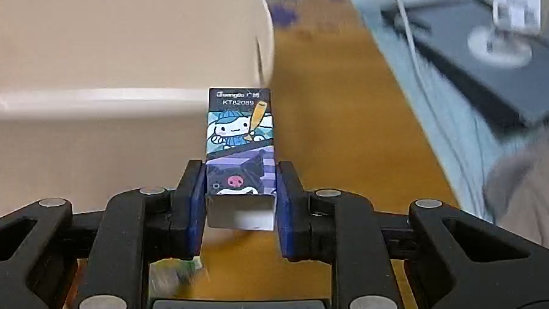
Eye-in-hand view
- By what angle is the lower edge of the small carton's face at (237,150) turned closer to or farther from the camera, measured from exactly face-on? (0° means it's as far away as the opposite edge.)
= Closer by 40 deg.
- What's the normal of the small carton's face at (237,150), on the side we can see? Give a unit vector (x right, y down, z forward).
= [0.03, -0.63, -0.78]
